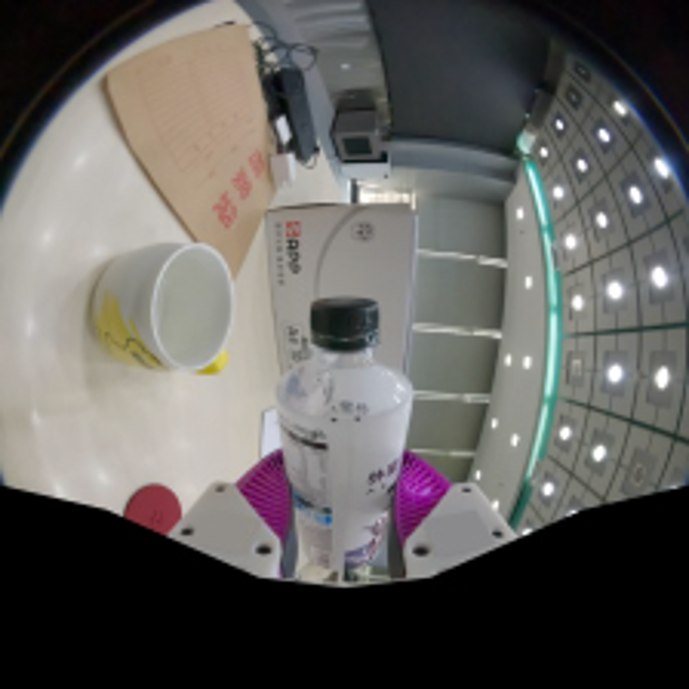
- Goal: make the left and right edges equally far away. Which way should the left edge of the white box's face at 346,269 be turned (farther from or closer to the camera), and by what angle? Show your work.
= Normal (right, down, forward): (-0.22, 0.43, -0.88)
Result: turn it closer to the camera by 13°
